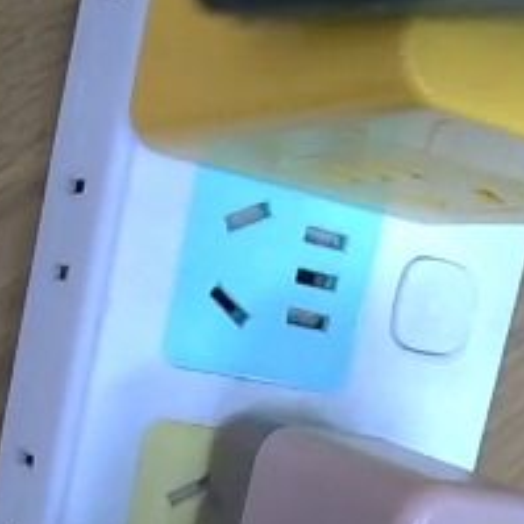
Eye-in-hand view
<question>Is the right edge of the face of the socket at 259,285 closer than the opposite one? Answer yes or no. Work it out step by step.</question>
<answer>Normal (right, down, forward): x=0.47, y=0.06, z=-0.88
Result: No.</answer>
